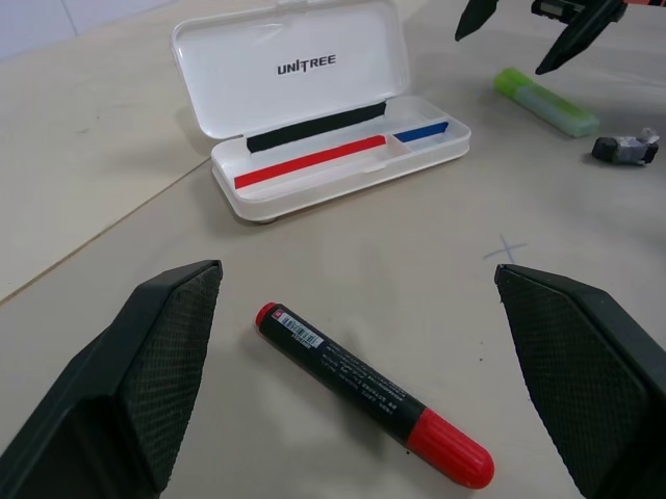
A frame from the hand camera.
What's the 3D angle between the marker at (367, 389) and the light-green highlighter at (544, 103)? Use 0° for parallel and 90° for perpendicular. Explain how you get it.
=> Ends: right (491, 479); left (260, 310)
Axis, left to right (right, down, forward): (0.78, 0.46, -0.42)
Other ends: right (593, 133); left (497, 75)
Other axis, left to right: (0.42, 0.67, -0.62)
Result: 27 deg
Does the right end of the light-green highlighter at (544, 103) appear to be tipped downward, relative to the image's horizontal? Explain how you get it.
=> Ends: right (593, 133); left (497, 75)
Result: yep
